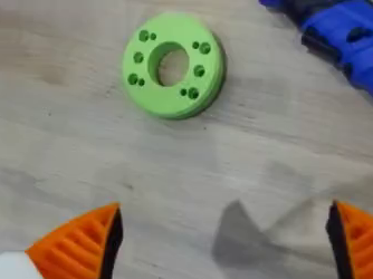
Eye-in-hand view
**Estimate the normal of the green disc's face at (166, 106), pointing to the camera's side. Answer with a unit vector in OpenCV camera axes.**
x=-0.33, y=-0.13, z=-0.94

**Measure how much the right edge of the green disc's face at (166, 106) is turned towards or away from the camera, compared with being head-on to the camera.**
towards by 22°

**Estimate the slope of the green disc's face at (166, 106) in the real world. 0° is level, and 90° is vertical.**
1°

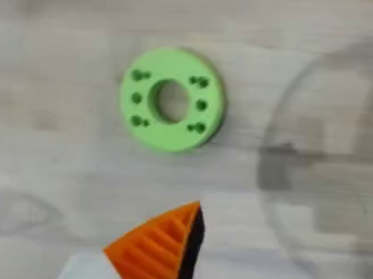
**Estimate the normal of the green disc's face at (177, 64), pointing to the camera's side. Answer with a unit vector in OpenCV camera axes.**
x=-0.32, y=0.09, z=-0.94

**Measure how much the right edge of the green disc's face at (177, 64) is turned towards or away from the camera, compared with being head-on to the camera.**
towards by 20°

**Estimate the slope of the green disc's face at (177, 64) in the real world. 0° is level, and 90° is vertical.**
1°

